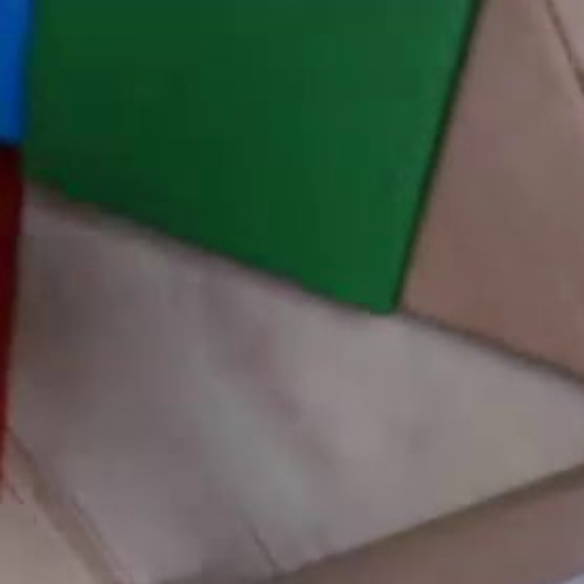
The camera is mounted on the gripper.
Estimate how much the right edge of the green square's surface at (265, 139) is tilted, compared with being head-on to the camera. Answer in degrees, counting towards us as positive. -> 25
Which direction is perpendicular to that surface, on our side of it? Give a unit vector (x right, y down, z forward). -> (-0.40, 0.23, -0.89)
